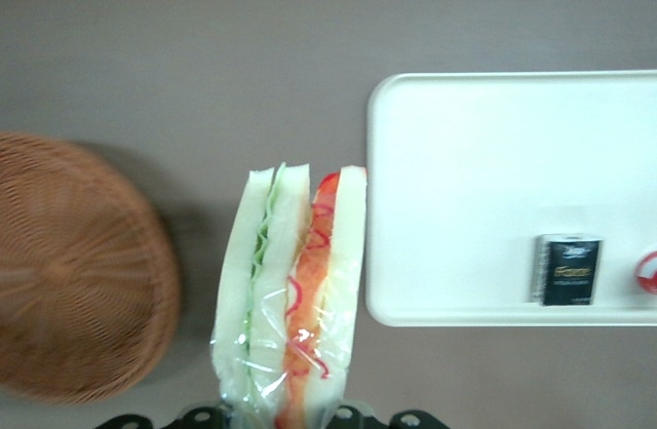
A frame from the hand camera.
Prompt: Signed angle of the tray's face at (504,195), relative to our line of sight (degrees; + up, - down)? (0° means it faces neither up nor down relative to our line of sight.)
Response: -9

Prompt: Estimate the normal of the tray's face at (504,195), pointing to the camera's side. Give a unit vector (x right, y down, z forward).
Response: (-0.04, 0.18, -0.98)

